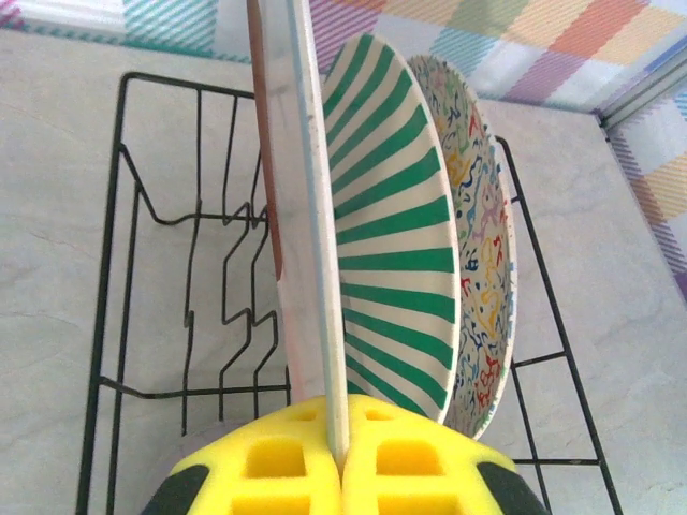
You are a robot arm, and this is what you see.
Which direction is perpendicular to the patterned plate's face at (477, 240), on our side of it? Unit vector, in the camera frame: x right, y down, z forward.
(-0.99, 0.07, -0.12)
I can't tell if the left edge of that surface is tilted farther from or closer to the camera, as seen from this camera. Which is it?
farther from the camera
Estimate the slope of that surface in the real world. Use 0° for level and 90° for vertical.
73°
